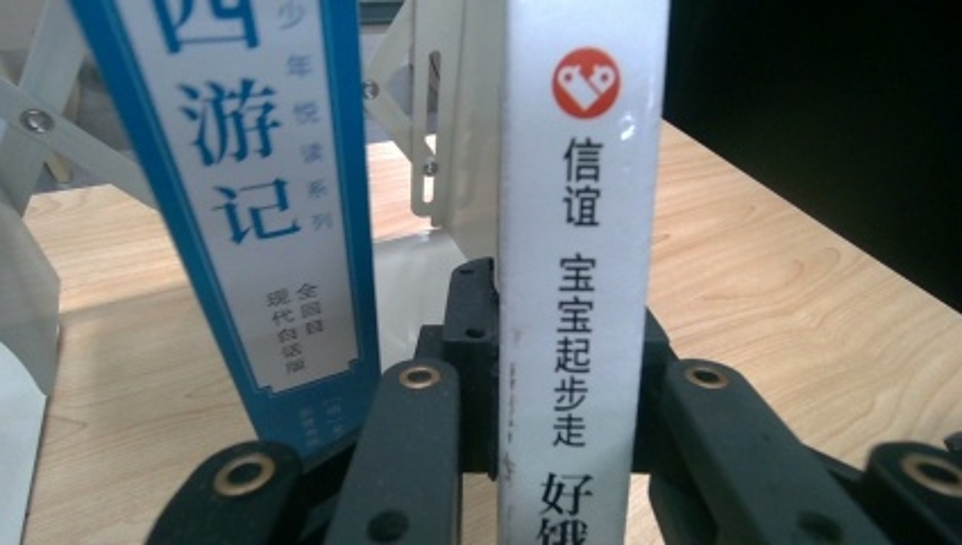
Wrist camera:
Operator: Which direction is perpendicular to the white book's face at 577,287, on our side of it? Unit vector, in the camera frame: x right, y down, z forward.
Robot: (0.00, 0.24, -0.97)
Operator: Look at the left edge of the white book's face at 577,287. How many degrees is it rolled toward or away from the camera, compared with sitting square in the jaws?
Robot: 0 degrees
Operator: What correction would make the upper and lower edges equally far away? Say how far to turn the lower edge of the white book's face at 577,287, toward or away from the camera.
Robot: turn it 16 degrees toward the camera
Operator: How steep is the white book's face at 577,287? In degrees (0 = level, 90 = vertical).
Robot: 61 degrees
